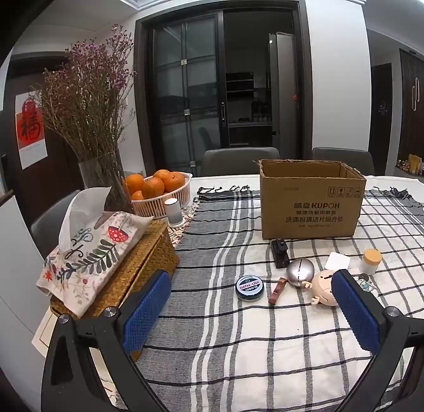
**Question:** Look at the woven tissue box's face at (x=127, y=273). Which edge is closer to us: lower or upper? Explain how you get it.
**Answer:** Normal (right, down, forward): (-0.15, -0.88, -0.44)
Result: The lower edge

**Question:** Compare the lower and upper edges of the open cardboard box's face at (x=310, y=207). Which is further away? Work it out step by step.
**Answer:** Normal (right, down, forward): (-0.21, 0.47, -0.86)
Result: The lower edge

